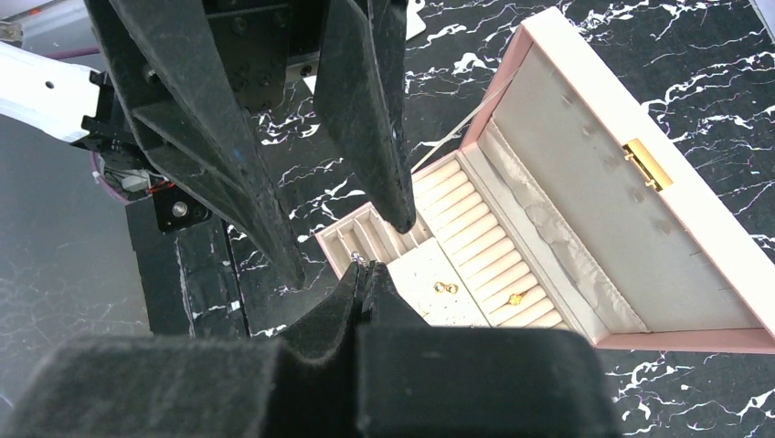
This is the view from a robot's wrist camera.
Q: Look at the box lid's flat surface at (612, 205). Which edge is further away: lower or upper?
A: the lower edge
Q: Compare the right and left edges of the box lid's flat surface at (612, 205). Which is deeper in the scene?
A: the left edge
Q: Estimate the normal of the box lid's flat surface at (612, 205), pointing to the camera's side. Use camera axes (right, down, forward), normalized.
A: [-0.86, 0.50, -0.13]
